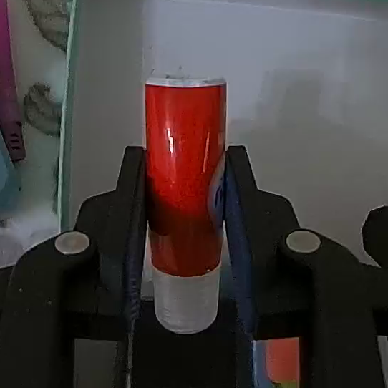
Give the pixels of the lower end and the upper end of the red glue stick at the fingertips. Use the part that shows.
187,333 and 181,78
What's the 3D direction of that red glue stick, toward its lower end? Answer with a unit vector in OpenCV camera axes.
(0.01, 0.91, 0.41)
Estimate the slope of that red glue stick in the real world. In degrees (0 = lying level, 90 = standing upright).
30 degrees.
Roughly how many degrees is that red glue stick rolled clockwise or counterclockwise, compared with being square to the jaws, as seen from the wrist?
Counterclockwise by 2 degrees.
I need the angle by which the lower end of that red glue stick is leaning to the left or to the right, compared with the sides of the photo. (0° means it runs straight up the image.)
To the right by 1 degree.
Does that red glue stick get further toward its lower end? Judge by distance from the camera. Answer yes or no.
Yes.
